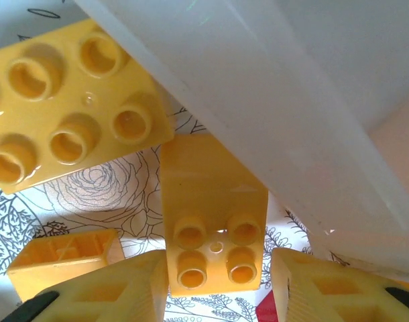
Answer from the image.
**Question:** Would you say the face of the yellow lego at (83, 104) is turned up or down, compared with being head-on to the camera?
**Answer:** down

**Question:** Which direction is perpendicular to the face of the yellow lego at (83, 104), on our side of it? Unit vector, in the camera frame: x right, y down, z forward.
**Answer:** [0.05, 0.37, -0.93]

